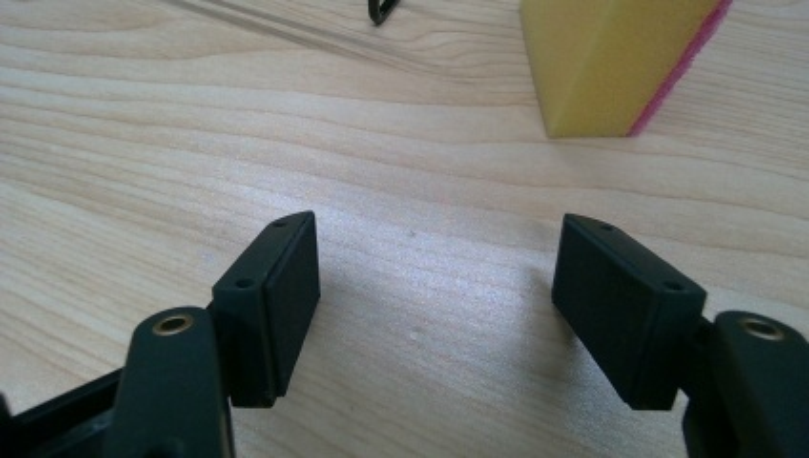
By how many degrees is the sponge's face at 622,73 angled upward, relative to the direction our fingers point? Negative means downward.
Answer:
-44
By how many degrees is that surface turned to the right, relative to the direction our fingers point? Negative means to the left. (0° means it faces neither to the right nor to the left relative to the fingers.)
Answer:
-1
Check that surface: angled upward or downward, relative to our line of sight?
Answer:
Downward.
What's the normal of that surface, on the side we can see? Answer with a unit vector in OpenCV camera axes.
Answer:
x=-0.02, y=0.88, z=-0.47
